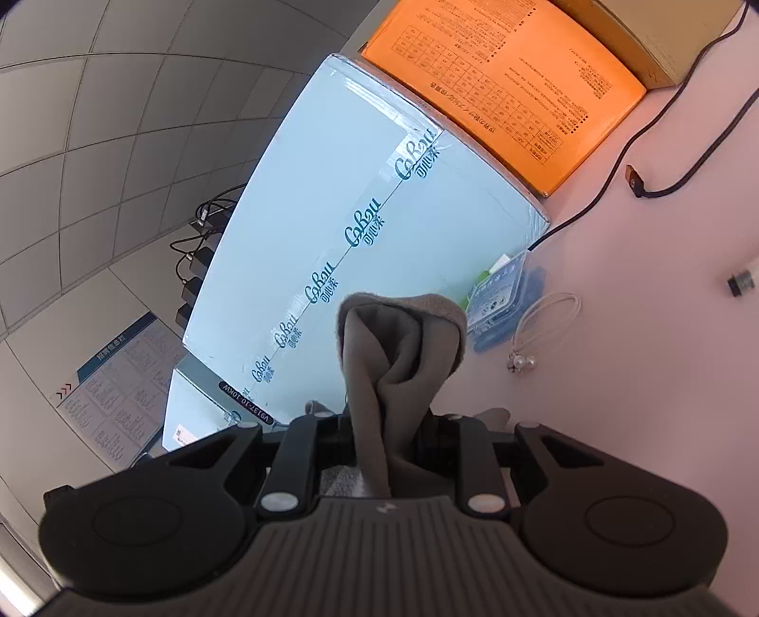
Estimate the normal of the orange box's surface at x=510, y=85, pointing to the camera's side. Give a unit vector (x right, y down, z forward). [-0.34, 0.50, -0.80]
